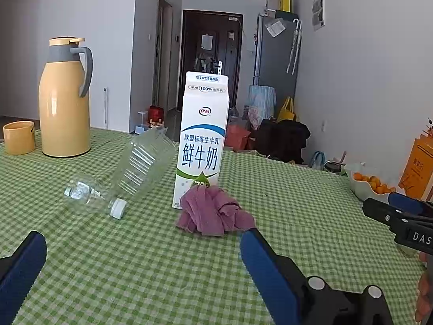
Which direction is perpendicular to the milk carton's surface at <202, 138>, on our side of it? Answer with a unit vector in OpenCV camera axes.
x=0.10, y=0.30, z=-0.95
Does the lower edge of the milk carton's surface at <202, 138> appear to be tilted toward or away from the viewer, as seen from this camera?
away from the viewer
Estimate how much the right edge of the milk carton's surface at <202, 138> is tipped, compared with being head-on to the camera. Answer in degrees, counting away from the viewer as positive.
3
